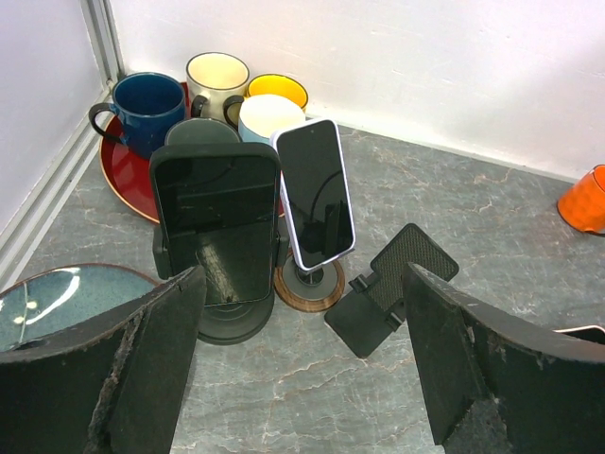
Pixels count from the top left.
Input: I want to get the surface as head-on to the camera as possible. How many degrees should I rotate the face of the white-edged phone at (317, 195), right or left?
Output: Turn it 34° left.
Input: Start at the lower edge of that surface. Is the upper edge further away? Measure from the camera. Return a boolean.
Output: False
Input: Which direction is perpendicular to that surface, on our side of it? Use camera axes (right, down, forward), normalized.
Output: (0.52, 0.25, -0.81)
